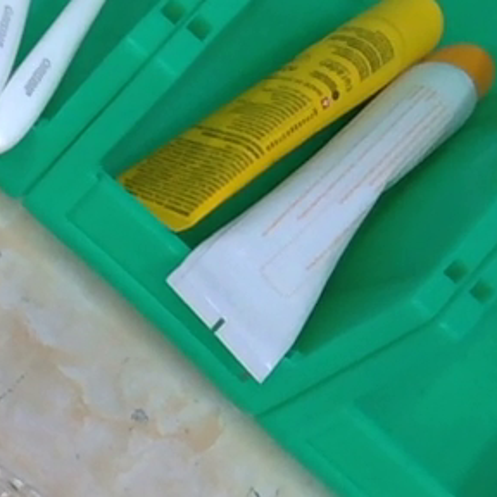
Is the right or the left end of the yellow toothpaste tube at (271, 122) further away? Right.
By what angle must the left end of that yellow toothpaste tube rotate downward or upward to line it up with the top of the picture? Turn it up by 34°.
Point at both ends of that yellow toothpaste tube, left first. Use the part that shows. (139, 211) and (439, 8)
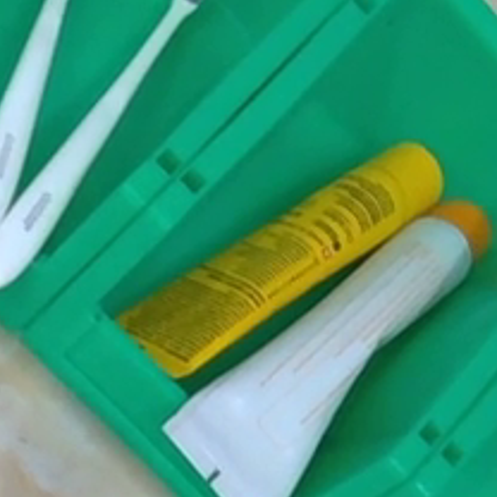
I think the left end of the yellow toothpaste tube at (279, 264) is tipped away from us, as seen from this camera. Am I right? No.
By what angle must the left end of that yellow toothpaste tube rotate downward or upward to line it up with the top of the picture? Turn it up by 33°.
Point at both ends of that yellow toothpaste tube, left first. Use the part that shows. (139, 354) and (437, 161)
